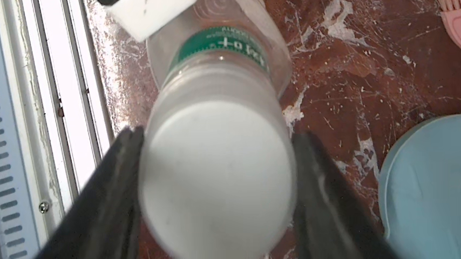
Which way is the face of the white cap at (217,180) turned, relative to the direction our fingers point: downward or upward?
Up
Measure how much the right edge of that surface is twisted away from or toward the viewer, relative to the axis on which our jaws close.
Toward by 1°
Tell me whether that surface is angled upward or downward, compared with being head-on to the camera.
Down
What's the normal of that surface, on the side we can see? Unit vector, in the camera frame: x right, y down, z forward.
(0.02, 0.42, -0.91)
